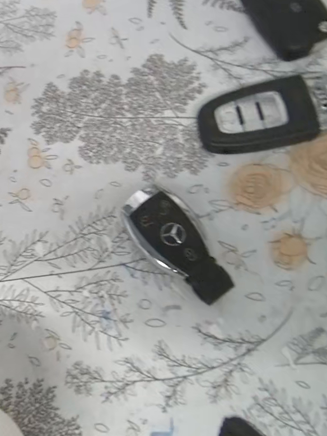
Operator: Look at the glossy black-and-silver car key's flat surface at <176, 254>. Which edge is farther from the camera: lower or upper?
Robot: the upper edge
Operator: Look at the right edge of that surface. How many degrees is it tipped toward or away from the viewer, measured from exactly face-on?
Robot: 5 deg away from the viewer
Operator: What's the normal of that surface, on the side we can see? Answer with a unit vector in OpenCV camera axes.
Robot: (0.05, -0.30, -0.95)
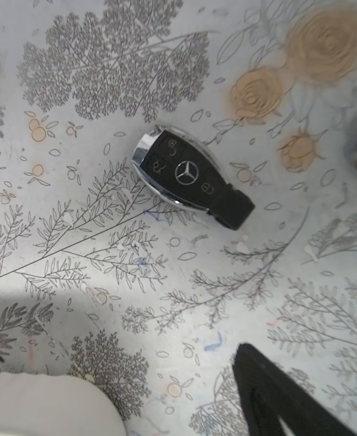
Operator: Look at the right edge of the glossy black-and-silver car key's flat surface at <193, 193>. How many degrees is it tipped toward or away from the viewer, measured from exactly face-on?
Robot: 4 deg away from the viewer
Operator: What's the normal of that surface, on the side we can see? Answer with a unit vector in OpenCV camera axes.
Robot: (0.02, 0.07, -1.00)
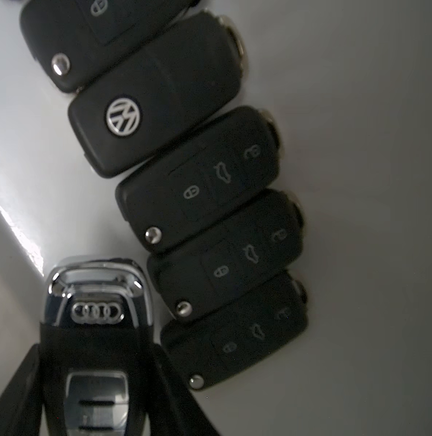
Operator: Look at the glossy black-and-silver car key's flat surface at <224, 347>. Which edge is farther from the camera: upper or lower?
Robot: the lower edge
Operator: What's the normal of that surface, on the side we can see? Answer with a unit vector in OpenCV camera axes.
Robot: (0.44, 0.20, -0.88)
